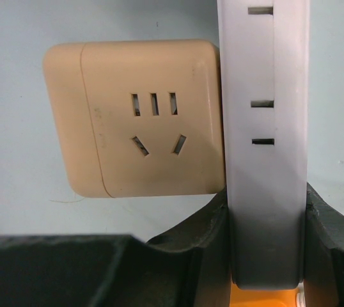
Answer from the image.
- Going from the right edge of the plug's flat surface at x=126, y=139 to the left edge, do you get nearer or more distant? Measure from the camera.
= More distant.
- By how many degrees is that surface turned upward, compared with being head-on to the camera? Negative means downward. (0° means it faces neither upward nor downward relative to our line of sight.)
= -14
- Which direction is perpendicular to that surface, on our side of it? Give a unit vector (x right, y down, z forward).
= x=-0.30, y=0.26, z=-0.92
